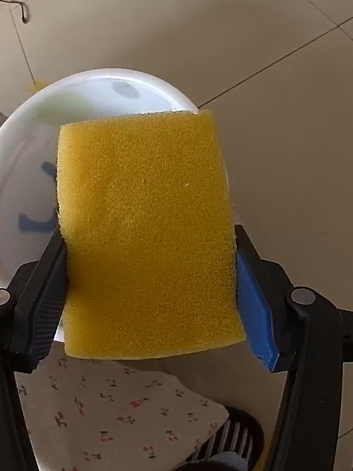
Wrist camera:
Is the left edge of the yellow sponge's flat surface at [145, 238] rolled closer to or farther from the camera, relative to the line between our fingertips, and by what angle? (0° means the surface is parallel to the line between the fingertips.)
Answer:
Farther by 3 degrees
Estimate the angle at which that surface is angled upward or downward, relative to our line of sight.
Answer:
Up by 5 degrees
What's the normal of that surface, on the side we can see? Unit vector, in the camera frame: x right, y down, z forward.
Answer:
[0.03, -0.10, -0.99]
